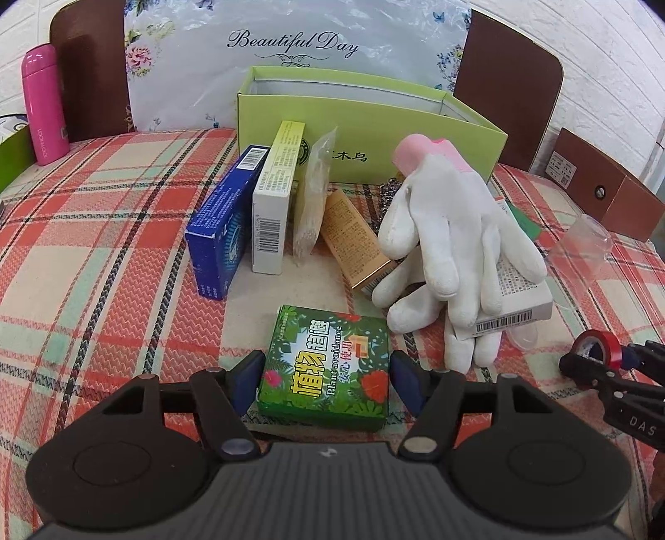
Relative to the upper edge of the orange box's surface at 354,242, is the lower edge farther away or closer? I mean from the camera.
Closer.
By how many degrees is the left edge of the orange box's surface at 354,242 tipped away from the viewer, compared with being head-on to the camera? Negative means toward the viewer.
33
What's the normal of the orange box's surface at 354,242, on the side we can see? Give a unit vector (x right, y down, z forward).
x=-0.55, y=-0.37, z=-0.75
